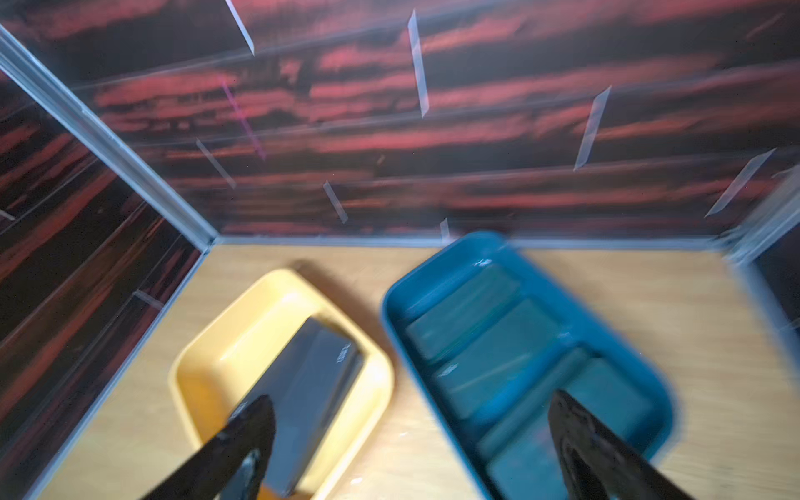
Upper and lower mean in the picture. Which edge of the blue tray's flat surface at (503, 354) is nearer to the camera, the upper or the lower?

The lower edge

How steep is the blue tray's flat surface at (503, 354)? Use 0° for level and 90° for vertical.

1°

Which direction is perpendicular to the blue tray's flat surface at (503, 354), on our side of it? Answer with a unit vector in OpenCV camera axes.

(-0.24, -0.61, -0.75)

